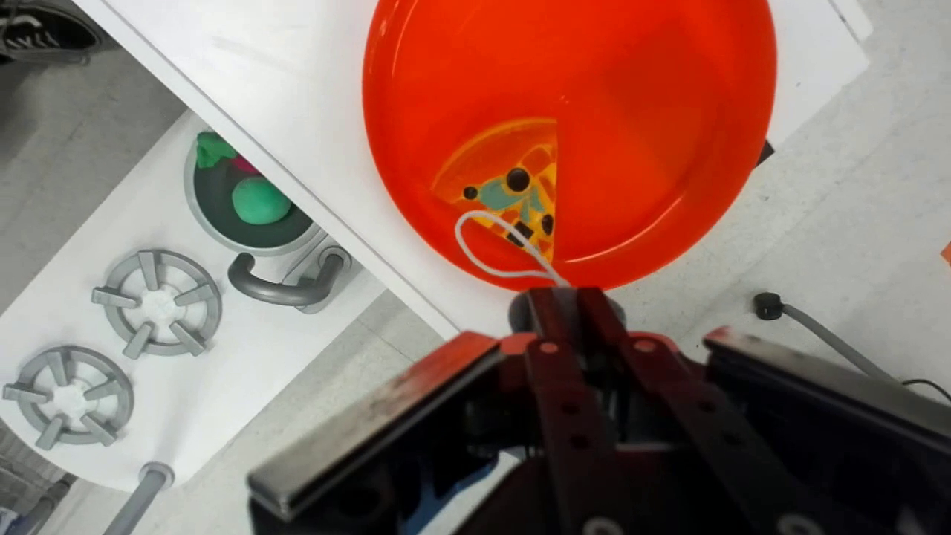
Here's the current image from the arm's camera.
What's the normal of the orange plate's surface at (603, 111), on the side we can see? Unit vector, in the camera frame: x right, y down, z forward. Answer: [0.03, 0.24, -0.97]
